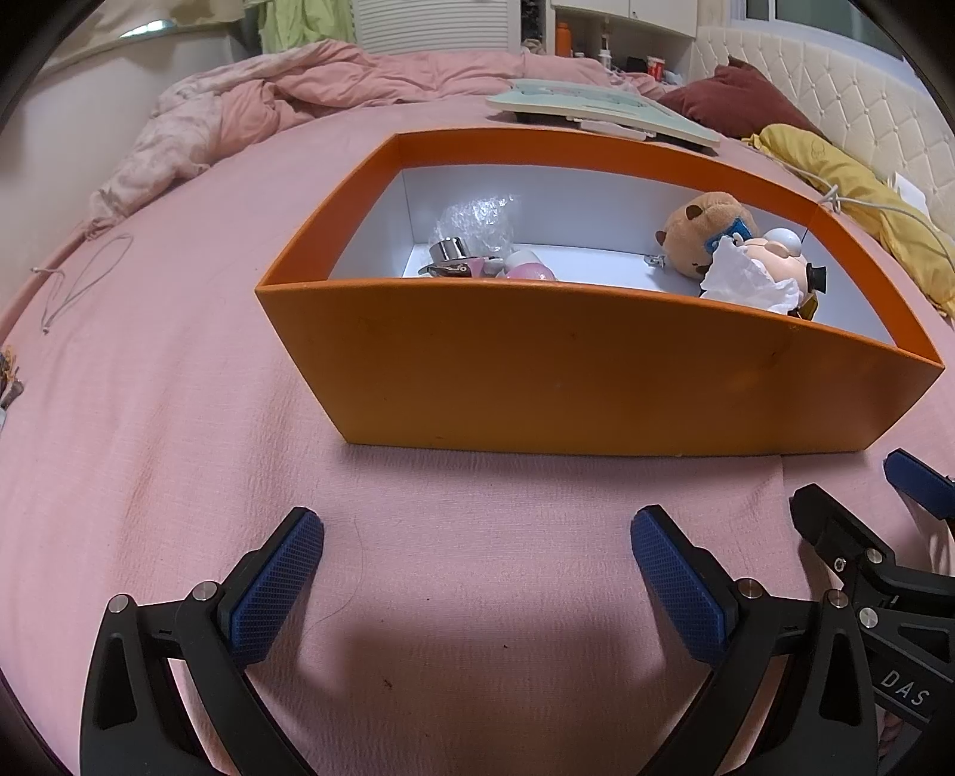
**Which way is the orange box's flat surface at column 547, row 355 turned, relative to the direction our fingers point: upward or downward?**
Downward.

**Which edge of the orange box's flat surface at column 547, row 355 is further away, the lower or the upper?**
The lower edge.

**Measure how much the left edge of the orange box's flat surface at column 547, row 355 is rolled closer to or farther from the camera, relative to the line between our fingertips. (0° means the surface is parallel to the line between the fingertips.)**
Farther from the camera by 6°.

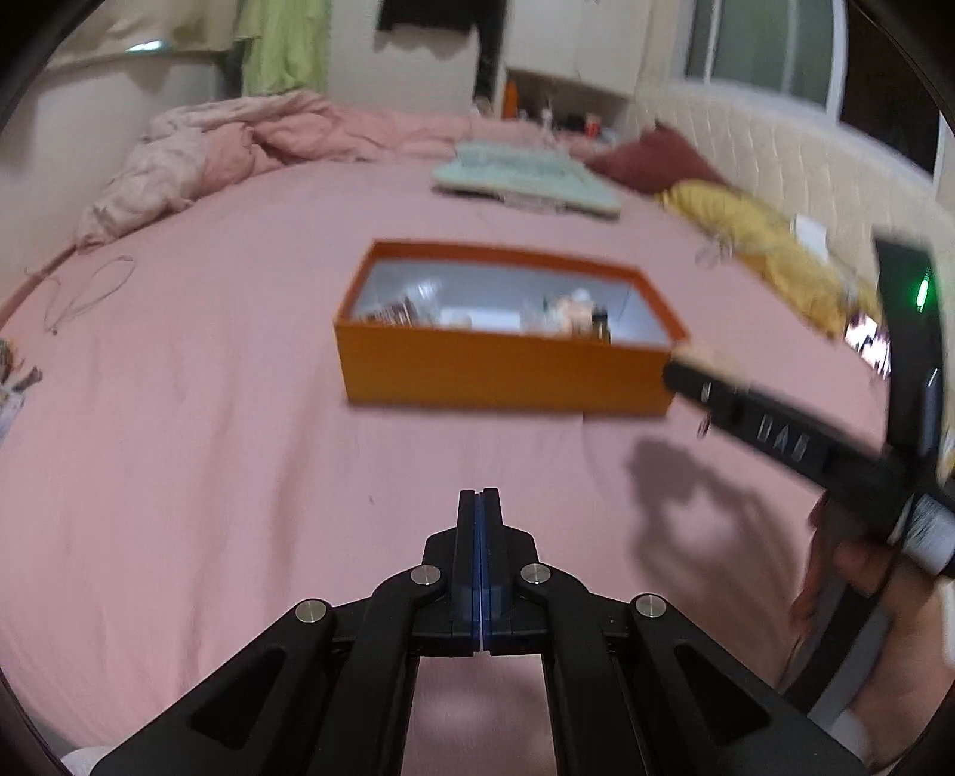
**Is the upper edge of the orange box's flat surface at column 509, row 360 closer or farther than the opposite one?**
Closer.

